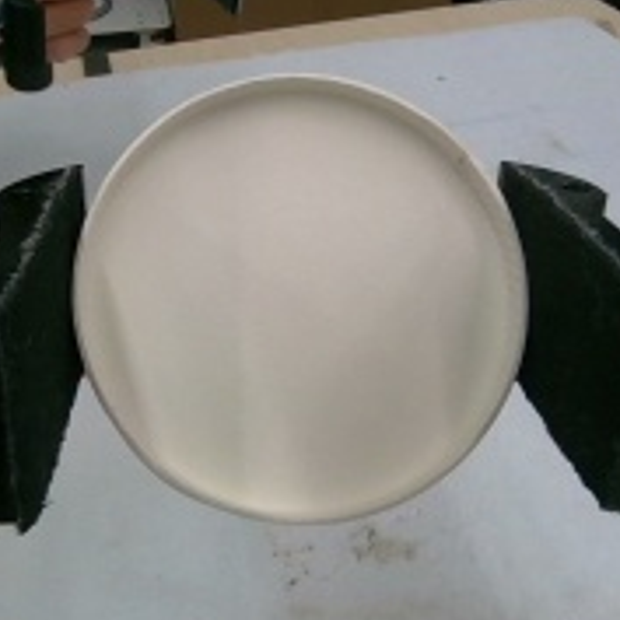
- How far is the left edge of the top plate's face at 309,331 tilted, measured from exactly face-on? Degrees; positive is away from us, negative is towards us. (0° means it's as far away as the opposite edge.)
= -2
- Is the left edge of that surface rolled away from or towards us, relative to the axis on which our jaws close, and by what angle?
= 4° away.
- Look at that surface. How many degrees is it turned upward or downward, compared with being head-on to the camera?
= 7° down.
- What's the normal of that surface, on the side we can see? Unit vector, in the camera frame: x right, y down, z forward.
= [0.03, 0.09, -1.00]
